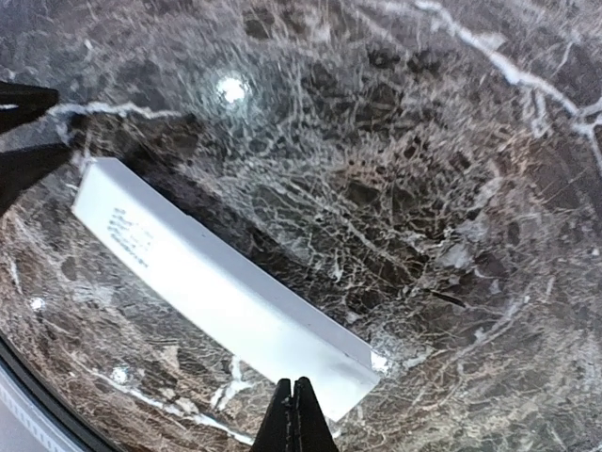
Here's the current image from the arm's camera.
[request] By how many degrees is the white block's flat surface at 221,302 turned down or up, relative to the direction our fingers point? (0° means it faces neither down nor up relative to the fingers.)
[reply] 18 degrees up.
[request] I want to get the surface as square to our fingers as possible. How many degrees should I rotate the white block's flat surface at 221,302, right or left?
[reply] Turn it 11 degrees right.
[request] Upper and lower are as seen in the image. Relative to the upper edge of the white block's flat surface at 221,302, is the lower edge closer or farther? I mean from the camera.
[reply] Farther.
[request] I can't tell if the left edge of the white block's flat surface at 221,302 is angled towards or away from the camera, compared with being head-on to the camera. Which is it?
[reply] Away.
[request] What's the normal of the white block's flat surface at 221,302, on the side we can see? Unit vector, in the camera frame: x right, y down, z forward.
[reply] (-0.17, 0.12, -0.98)
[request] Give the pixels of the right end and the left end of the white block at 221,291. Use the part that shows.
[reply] 371,391 and 82,174
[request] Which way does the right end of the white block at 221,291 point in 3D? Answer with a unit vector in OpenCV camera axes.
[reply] (0.82, 0.57, -0.06)
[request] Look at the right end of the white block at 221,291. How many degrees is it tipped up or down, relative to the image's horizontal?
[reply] 37 degrees down.
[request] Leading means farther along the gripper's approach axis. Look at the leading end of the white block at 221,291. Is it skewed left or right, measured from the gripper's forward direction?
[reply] Left.
